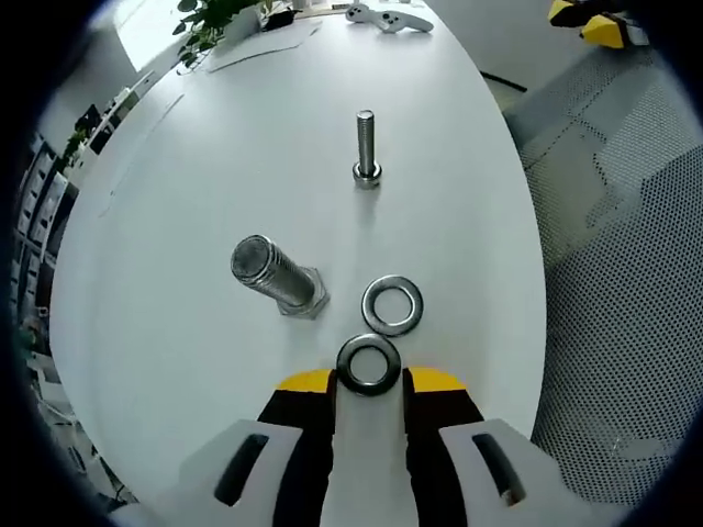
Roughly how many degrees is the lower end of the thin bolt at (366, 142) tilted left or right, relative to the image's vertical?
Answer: Right by 1 degree
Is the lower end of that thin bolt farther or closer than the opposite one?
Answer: Farther
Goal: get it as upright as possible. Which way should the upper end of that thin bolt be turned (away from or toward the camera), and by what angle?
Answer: Turn it away from the camera by 1 degree
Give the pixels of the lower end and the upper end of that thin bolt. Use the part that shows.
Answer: (366, 175) and (365, 110)
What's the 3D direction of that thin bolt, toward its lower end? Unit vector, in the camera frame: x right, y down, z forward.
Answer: (0.07, 0.29, 0.95)
